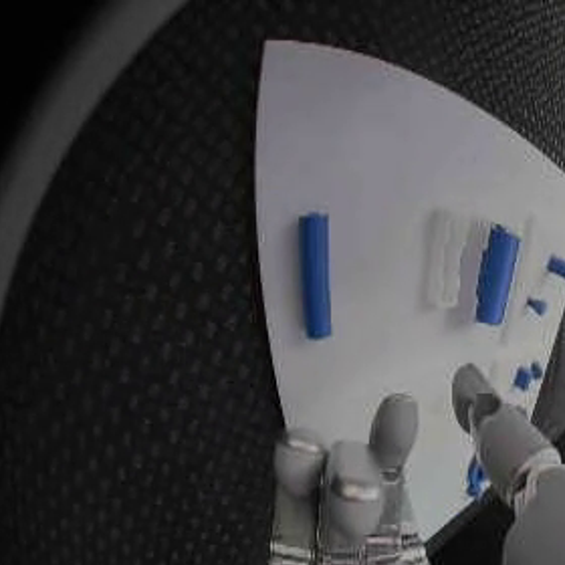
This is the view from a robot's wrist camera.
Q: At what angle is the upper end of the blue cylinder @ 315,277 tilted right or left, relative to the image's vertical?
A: 2° left
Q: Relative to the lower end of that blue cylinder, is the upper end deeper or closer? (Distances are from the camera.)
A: closer
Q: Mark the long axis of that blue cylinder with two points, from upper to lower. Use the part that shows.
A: 315,214 and 319,338
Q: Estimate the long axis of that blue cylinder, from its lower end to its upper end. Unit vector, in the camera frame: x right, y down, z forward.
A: [-0.12, -0.97, -0.19]
